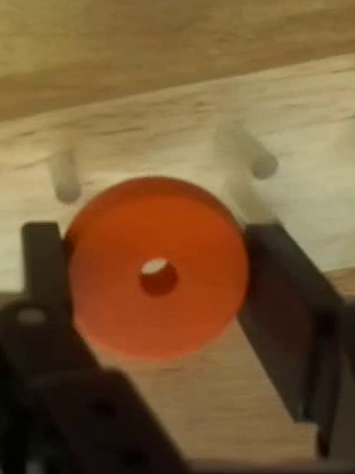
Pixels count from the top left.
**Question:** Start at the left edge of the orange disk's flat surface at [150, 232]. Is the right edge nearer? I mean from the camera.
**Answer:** nope

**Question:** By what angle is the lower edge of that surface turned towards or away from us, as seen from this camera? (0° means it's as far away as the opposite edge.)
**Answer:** 12 degrees away from us

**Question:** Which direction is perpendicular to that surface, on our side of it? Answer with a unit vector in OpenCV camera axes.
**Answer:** x=0.18, y=0.21, z=-0.96

